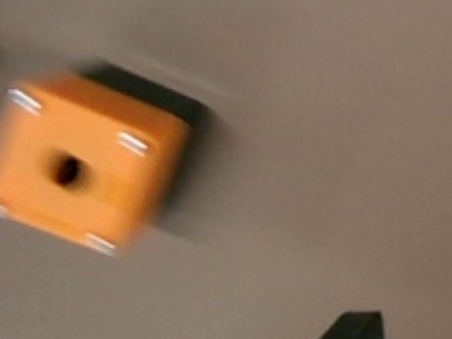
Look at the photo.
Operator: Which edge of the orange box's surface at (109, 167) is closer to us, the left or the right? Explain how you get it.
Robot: Normal (right, down, forward): x=-0.42, y=0.34, z=-0.84
Result: right
